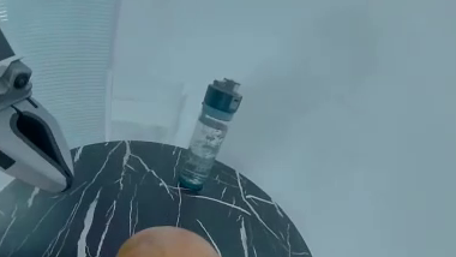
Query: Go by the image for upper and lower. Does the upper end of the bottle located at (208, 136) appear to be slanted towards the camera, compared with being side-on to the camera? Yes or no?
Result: yes
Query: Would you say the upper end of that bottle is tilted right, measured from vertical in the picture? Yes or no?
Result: yes
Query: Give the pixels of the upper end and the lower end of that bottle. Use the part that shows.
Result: (228, 79) and (189, 189)
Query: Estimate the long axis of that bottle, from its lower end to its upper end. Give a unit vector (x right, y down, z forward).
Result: (0.37, -0.90, -0.24)
